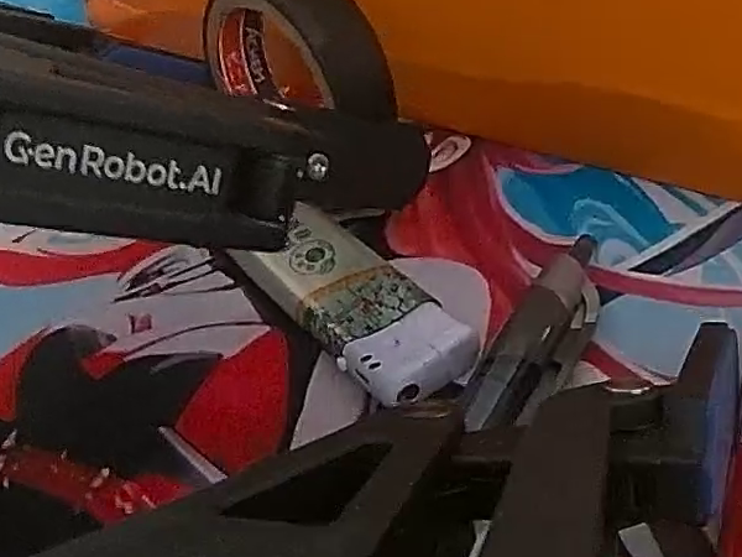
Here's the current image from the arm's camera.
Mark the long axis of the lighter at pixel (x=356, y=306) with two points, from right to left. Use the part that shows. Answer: (x=455, y=389) and (x=262, y=219)
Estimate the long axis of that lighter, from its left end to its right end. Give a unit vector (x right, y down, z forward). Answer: (0.59, 0.47, -0.65)
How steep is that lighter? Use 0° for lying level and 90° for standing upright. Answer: 1 degree
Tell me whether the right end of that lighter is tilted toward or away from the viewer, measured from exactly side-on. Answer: toward
